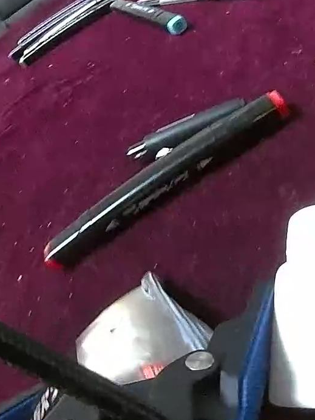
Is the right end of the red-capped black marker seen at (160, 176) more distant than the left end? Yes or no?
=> No.
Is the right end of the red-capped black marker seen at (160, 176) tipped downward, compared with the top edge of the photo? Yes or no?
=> No.
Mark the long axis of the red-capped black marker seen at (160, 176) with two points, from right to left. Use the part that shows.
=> (281, 95) and (47, 265)
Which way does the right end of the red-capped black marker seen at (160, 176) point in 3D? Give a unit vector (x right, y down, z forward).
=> [0.79, -0.56, -0.24]
